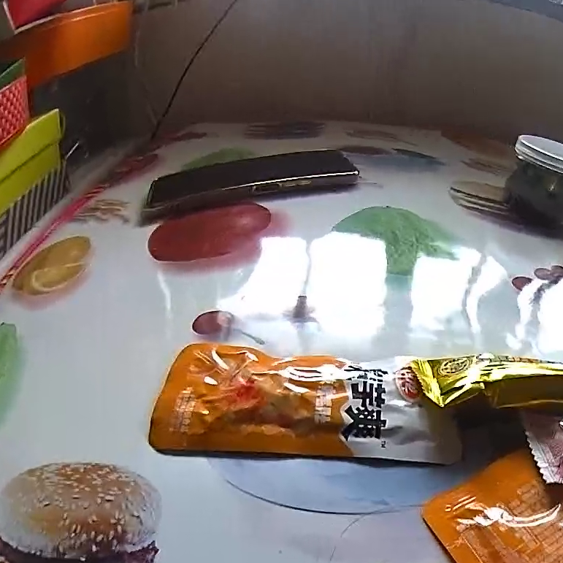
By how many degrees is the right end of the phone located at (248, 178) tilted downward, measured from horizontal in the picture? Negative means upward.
-9
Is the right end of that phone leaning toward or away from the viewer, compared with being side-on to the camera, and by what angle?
4° away
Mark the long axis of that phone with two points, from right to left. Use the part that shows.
(359, 167) and (140, 203)
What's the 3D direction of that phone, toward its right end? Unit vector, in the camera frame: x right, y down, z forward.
x=0.98, y=-0.15, z=0.11
